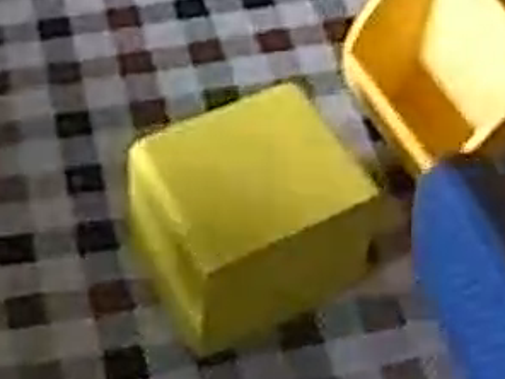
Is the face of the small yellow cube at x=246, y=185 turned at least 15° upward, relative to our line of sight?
yes
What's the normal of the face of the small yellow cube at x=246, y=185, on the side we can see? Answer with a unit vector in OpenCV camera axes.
[0.07, -0.55, -0.83]
